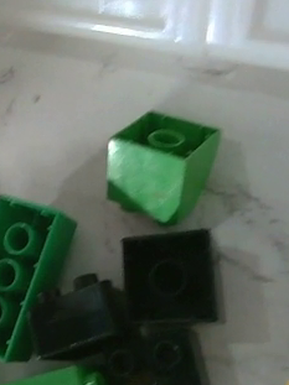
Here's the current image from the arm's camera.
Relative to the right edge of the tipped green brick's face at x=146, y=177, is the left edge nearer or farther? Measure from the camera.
farther
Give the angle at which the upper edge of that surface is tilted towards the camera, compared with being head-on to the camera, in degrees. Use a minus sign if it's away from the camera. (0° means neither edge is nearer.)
29
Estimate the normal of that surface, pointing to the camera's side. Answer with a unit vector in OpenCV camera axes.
x=-0.48, y=0.45, z=-0.76
